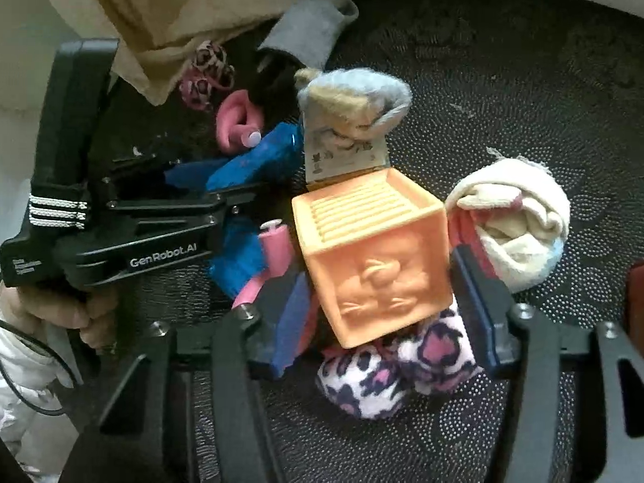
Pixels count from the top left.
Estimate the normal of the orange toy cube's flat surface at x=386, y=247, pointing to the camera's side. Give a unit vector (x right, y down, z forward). (0.06, 0.34, -0.94)
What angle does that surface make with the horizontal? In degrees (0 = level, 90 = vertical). 41°
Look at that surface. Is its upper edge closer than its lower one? yep
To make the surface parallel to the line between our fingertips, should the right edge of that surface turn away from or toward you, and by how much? turn it toward me by 14°
